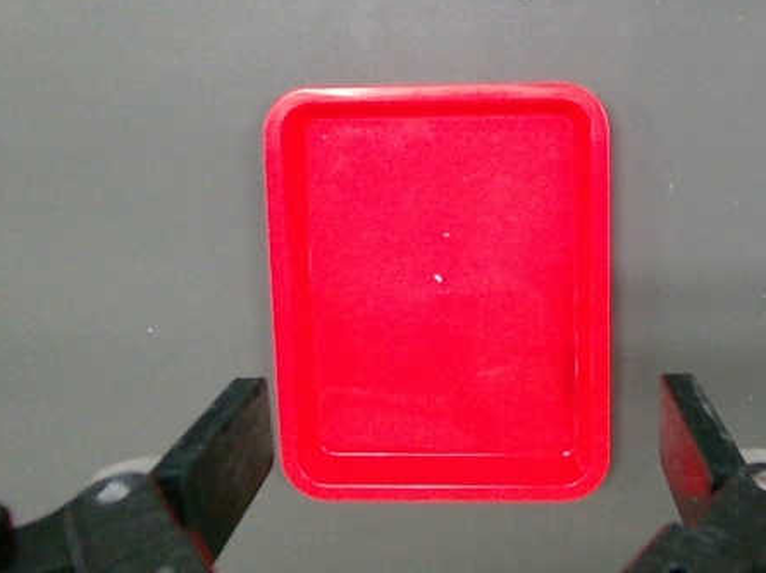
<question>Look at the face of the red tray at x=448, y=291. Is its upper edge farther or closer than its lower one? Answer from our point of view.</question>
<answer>Closer</answer>
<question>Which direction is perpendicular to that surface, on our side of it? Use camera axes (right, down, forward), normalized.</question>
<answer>(-0.21, 0.27, -0.94)</answer>
